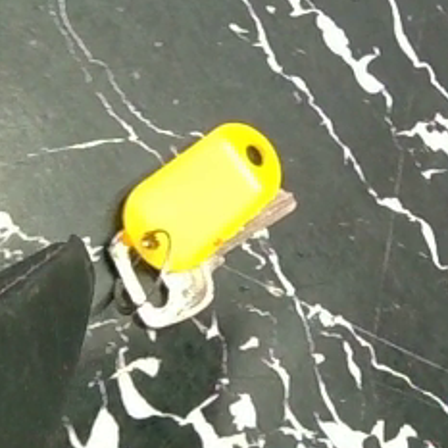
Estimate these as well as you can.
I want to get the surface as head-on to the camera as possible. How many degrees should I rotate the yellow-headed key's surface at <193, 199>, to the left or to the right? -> turn it 27 deg left
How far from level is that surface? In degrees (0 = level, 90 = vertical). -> 4 deg
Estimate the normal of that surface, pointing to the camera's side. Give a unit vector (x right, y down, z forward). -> (0.48, -0.21, -0.85)
